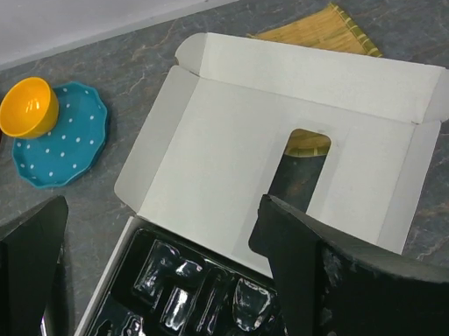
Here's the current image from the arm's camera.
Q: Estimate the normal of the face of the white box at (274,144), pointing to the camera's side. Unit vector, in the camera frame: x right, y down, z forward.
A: (-0.22, -0.28, -0.93)
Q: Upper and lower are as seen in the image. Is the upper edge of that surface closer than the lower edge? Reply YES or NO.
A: NO
